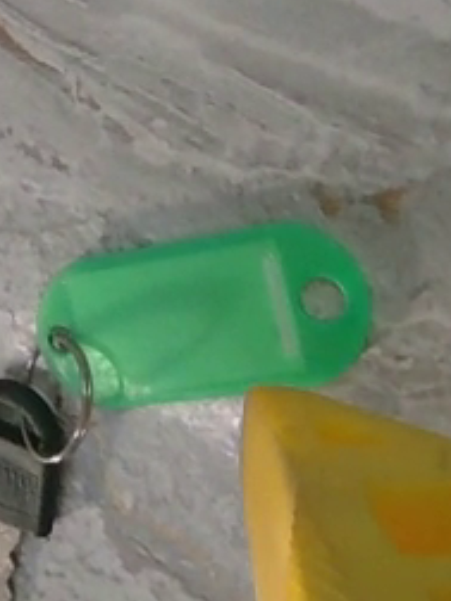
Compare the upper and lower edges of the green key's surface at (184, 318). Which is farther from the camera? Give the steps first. Normal (right, down, forward): (-0.29, 0.25, -0.92)
Result: lower
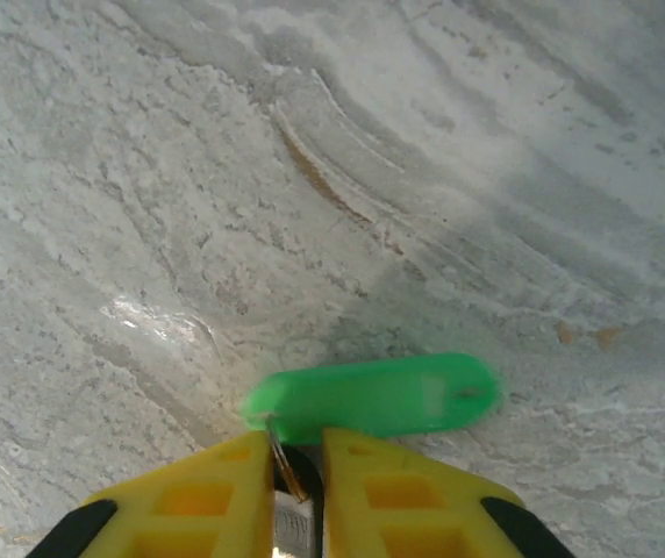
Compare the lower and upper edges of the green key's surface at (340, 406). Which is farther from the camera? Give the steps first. Normal (right, down, forward): (-0.06, 0.26, -0.96)
Result: lower
